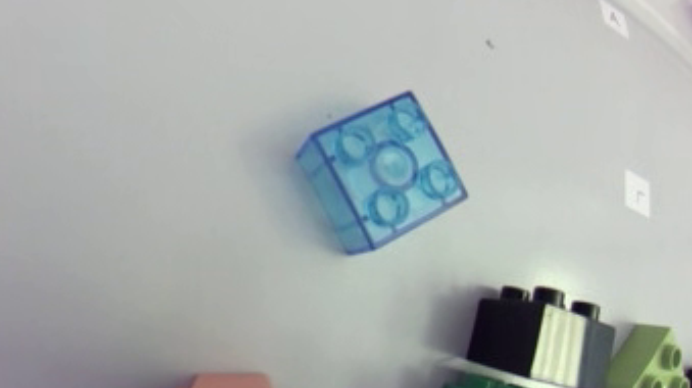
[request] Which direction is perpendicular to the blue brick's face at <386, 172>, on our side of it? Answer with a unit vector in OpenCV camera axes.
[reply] (0.29, -0.19, -0.94)
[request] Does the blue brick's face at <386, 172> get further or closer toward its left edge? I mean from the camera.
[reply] closer
